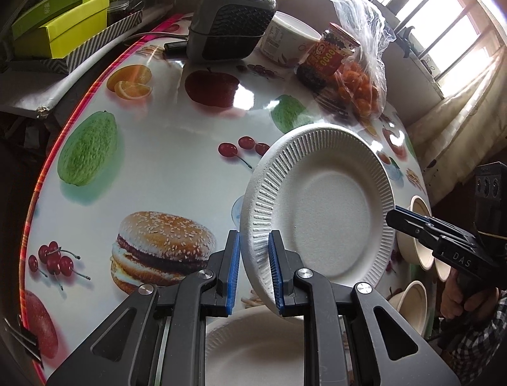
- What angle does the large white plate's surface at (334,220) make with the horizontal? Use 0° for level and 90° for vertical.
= 14 degrees
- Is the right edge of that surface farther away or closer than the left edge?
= farther away
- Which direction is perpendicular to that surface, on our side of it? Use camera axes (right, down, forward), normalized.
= [0.31, -0.12, -0.94]
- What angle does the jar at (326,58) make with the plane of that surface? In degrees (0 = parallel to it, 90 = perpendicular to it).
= 76 degrees
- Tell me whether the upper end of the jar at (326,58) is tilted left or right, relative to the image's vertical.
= right
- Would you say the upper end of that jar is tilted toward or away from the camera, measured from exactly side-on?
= toward
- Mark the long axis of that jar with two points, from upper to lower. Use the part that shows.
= (348,32) and (304,84)
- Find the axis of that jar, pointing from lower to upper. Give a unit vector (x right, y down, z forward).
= [0.39, -0.34, -0.86]
